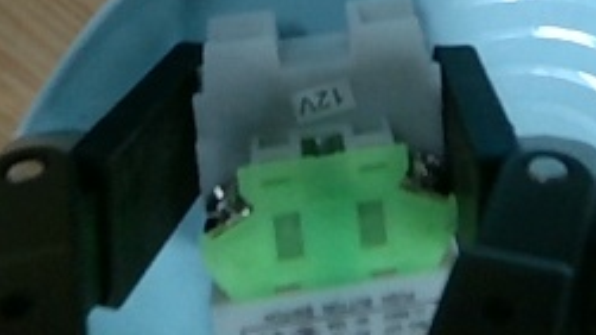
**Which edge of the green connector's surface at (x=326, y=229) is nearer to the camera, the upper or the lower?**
upper

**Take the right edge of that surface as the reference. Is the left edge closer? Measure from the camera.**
yes

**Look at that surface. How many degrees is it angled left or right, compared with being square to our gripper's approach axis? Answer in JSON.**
{"direction": "right", "degrees": 10}

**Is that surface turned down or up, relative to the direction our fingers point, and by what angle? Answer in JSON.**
{"direction": "down", "degrees": 1}

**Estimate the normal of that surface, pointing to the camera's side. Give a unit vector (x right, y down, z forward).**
x=0.09, y=0.47, z=-0.88

